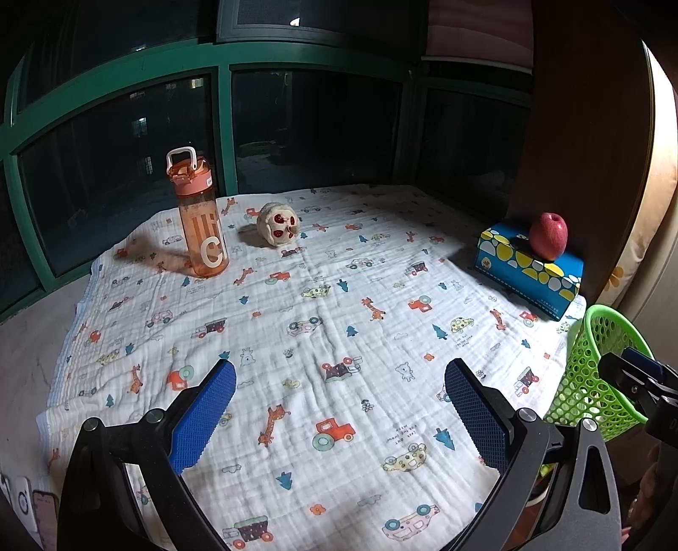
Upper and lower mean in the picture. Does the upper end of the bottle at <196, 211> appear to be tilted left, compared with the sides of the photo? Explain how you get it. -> Ends: upper <184, 146>; lower <215, 275>
Result: yep
